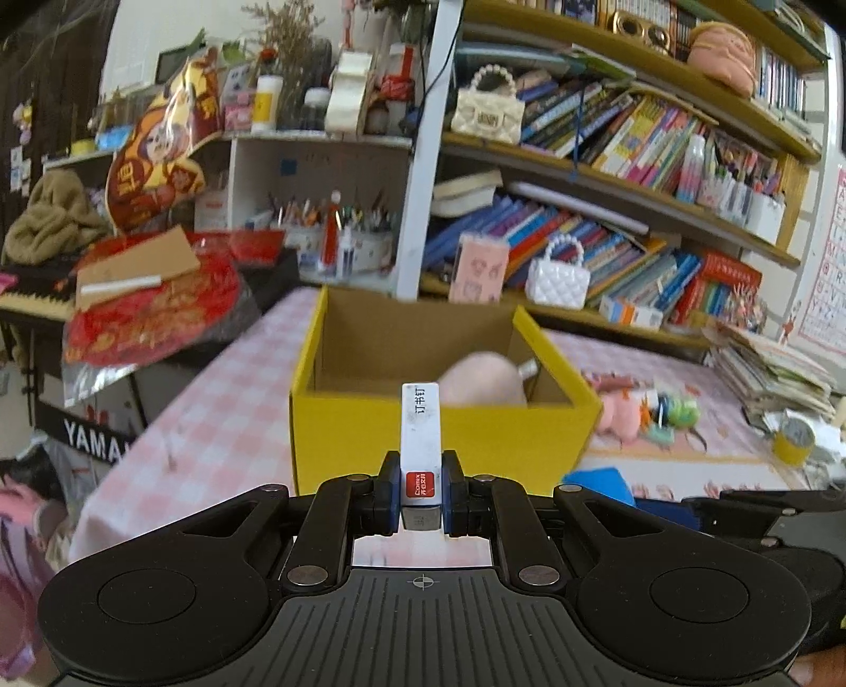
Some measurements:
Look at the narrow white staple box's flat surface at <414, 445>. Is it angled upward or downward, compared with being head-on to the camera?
Up

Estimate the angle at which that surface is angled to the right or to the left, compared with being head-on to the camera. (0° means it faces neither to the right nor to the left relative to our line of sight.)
Left by 2°

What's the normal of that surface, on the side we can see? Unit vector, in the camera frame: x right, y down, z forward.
(-0.02, -0.78, -0.63)

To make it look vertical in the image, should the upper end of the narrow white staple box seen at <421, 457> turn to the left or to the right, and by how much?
0°

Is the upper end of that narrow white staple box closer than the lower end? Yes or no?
No

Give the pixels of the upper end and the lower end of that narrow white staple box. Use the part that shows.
<421, 382> and <421, 531>

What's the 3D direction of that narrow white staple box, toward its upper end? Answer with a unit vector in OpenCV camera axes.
(0.00, -0.63, 0.78)

